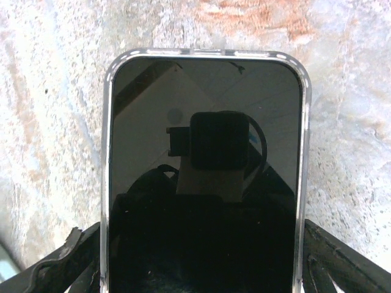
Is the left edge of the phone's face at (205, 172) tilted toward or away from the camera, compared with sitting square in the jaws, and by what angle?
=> away by 2 degrees
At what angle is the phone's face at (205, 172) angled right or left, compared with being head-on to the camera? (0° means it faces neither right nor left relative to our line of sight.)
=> left by 1 degree
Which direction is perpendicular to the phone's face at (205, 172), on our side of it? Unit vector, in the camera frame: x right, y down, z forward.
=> x=-0.06, y=-0.02, z=-1.00
